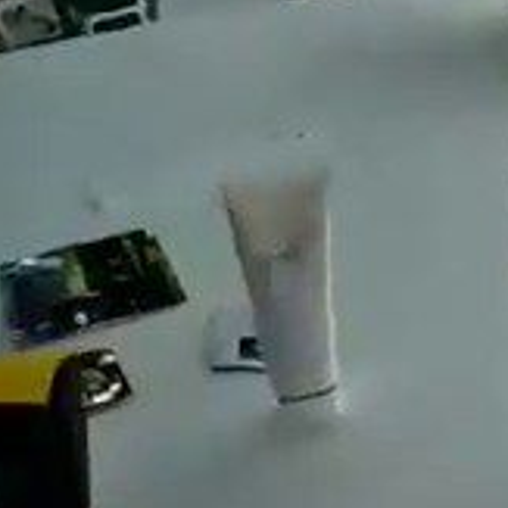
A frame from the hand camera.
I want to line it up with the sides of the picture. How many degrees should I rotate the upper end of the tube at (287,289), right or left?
turn it 10° right

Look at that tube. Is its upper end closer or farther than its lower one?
closer

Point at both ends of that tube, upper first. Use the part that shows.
(270,176) and (310,401)

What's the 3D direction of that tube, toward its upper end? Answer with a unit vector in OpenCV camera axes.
x=-0.14, y=-0.83, z=-0.54

